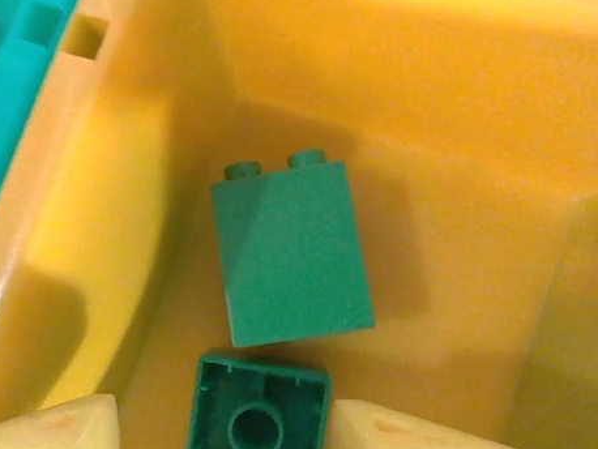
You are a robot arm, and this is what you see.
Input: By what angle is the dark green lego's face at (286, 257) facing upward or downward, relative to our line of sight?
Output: up by 5 degrees
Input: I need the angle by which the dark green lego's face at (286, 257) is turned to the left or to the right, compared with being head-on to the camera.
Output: left by 2 degrees
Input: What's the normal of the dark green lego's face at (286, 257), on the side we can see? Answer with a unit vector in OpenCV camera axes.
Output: (-0.02, -0.14, -0.99)
